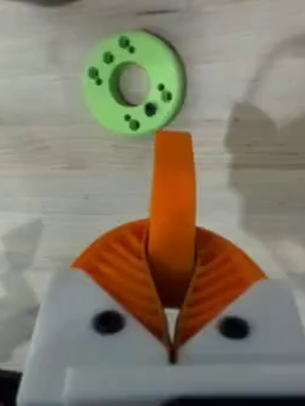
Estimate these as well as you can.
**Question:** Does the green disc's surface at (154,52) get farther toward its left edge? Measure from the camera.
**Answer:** yep

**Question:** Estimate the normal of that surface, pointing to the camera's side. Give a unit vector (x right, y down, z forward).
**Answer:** (-0.29, 0.24, -0.93)

